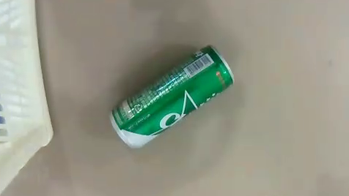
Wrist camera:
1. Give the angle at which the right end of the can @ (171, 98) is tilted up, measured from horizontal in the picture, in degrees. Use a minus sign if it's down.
35
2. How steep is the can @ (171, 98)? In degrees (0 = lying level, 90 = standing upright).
0 deg
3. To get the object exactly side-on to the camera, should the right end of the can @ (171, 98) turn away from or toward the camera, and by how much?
turn it away from the camera by 2 deg
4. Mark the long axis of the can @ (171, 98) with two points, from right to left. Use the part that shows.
(226, 61) and (118, 135)
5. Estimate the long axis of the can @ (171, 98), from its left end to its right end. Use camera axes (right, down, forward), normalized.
x=0.82, y=-0.57, z=-0.03
